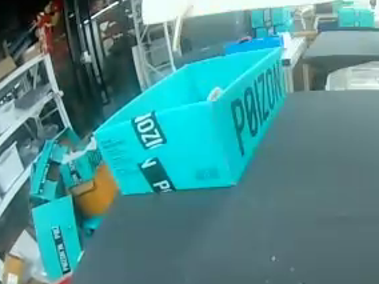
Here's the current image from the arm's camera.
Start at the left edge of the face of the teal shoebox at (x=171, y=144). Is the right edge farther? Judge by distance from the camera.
No.

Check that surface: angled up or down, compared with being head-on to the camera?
Down.

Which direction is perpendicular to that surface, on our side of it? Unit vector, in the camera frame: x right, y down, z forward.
x=-0.42, y=0.50, z=-0.76

